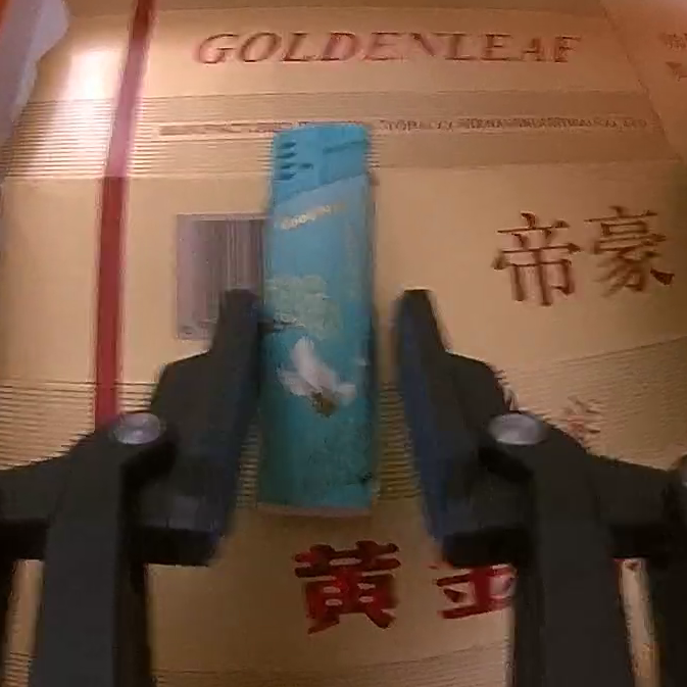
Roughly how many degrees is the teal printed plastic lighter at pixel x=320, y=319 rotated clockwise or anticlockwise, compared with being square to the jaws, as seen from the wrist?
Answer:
0 deg
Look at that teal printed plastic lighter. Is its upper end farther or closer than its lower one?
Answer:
farther
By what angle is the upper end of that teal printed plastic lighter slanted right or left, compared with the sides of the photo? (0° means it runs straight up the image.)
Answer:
0 deg
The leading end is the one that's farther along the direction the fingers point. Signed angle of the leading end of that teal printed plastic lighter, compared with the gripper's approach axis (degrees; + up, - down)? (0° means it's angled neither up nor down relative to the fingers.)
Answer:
46
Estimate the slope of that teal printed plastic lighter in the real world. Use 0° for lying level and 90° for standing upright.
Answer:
6 deg
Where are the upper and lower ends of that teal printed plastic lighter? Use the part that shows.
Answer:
x=321, y=122 and x=321, y=514
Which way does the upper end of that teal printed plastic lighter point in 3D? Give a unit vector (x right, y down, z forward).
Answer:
[-0.01, -0.98, 0.19]
